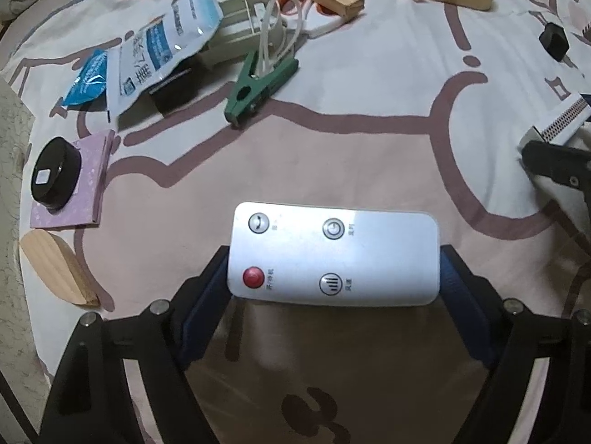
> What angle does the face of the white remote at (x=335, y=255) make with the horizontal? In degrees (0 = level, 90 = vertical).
2°.
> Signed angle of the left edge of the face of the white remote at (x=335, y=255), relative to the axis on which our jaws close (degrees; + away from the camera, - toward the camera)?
-1
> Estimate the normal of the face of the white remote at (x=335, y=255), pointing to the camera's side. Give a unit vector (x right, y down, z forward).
x=-0.10, y=-0.21, z=-0.97
